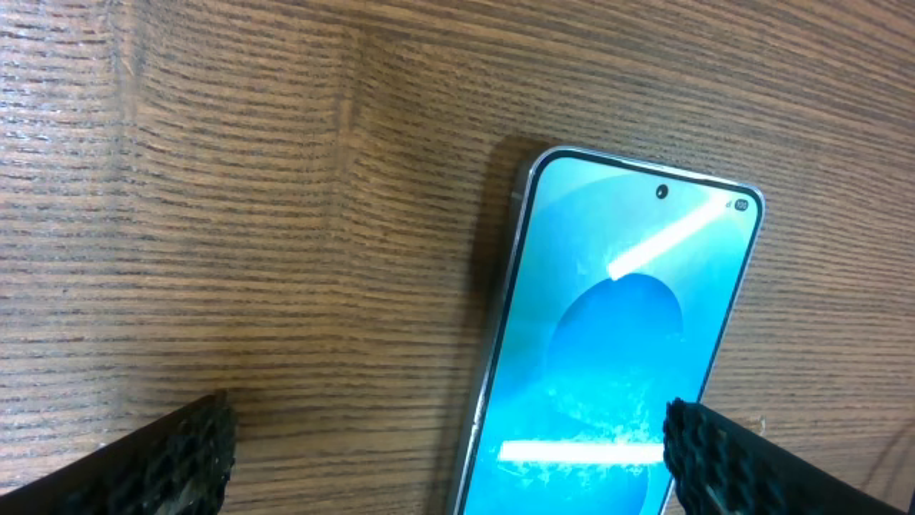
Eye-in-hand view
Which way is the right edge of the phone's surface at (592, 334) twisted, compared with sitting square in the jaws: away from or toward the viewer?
away
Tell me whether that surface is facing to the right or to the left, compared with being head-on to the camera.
right
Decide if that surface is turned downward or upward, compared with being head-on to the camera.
down
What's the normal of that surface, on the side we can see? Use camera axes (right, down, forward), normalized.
[0.29, 0.27, -0.92]
